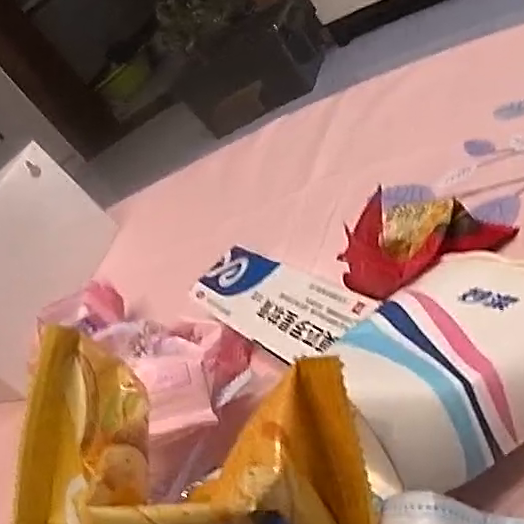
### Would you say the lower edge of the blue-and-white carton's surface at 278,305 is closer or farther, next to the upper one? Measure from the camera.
closer

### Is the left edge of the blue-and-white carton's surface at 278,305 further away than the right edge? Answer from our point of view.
yes

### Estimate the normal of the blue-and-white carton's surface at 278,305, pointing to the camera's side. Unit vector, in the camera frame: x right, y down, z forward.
x=-0.61, y=-0.63, z=-0.48

